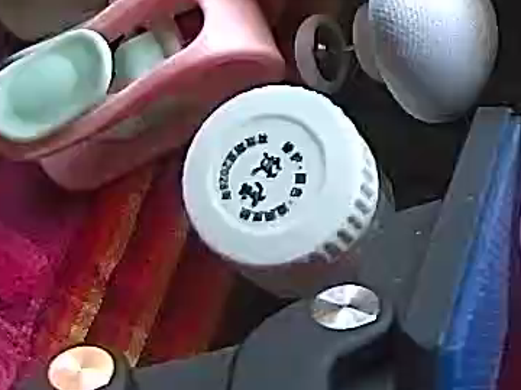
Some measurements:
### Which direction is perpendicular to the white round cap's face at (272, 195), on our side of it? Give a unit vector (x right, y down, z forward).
(-0.36, -0.32, -0.88)

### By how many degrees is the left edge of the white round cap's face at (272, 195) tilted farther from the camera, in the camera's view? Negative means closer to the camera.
22

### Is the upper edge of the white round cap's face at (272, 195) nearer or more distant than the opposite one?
more distant

